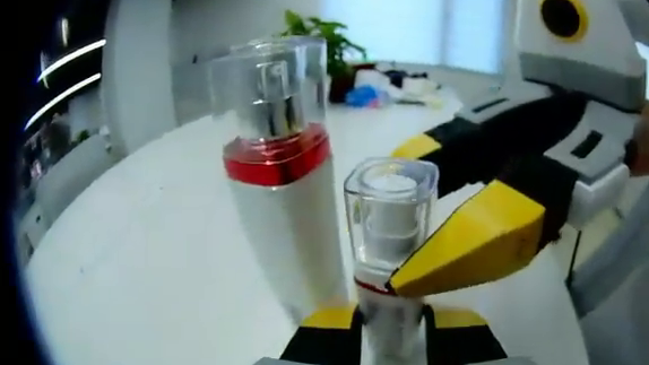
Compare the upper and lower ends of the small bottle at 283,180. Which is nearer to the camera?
upper
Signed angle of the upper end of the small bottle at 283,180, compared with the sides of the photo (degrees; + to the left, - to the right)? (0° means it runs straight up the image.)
9
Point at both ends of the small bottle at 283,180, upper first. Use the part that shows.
272,38 and 317,318
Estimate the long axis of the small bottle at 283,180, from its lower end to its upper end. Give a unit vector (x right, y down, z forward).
x=-0.10, y=-0.93, z=-0.34
